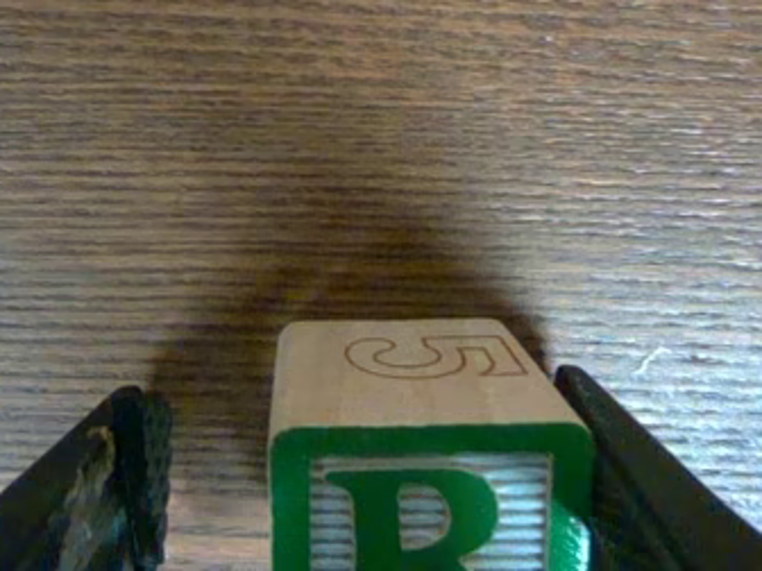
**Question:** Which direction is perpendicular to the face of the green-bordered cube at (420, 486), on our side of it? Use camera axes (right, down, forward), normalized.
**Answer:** x=0.10, y=0.29, z=-0.95

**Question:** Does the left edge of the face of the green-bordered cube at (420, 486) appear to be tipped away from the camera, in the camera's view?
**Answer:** no

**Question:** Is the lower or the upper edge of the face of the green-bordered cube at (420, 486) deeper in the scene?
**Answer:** the lower edge

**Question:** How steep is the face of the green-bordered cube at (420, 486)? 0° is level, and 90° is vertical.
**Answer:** 1 deg

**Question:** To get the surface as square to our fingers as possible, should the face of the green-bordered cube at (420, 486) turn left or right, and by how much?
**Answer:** turn it left by 2 deg

